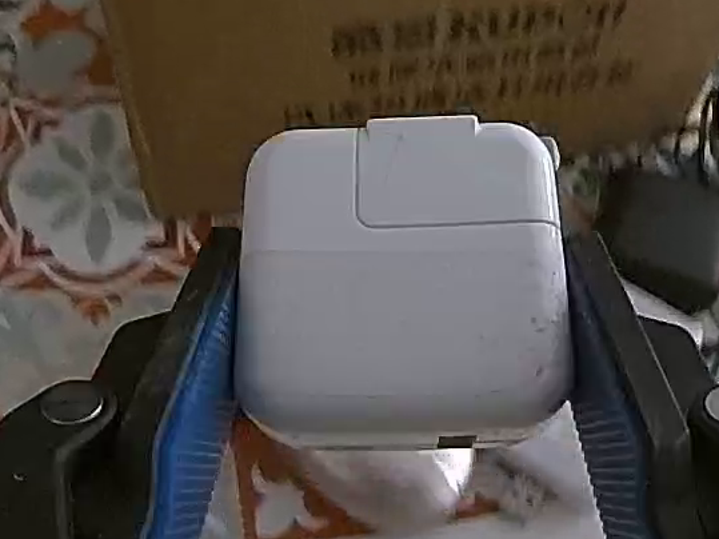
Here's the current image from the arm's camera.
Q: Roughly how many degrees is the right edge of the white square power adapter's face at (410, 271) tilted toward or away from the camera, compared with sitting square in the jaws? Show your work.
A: Normal (right, down, forward): [-0.07, -0.27, -0.96]
Line between the fingertips: [1.00, 0.01, -0.04]
Result: 2° toward the camera
